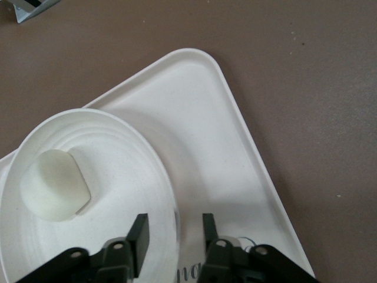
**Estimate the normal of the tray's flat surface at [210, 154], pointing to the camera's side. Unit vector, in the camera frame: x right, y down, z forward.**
(-0.36, -0.07, -0.93)

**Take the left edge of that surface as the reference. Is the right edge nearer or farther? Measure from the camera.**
nearer

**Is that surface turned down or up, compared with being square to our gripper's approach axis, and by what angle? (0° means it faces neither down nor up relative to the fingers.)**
up by 11°

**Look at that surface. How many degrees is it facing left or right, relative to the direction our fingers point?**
left by 21°

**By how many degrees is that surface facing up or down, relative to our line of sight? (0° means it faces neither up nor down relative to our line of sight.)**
up by 1°

